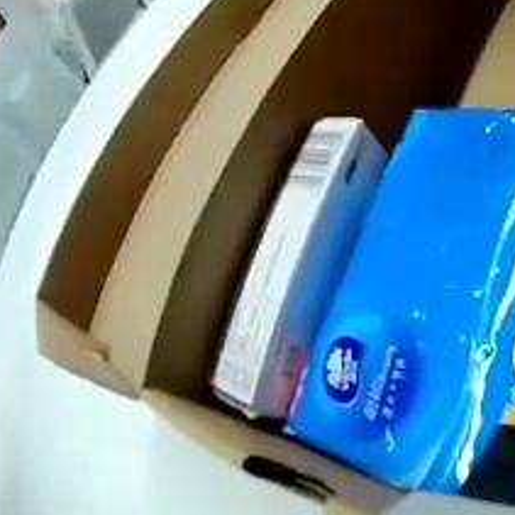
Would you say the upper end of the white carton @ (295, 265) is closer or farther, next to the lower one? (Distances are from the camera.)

farther

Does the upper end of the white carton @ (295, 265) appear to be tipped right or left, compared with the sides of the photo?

right

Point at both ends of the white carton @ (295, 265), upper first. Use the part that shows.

(362, 122) and (246, 414)

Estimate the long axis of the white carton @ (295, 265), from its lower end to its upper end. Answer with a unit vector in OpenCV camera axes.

[0.44, -0.88, 0.19]

